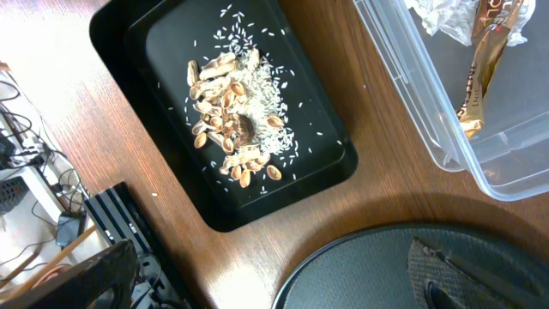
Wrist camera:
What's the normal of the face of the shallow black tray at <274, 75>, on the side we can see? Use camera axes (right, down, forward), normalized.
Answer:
(-0.17, 0.26, -0.95)
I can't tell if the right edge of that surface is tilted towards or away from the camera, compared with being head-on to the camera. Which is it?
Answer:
towards
